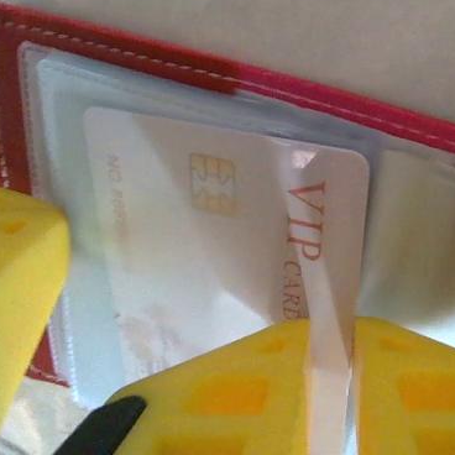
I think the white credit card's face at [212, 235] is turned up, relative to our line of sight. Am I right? no
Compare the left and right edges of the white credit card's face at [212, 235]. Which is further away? the left edge
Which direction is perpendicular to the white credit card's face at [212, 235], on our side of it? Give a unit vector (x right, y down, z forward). (-0.46, 0.46, -0.76)
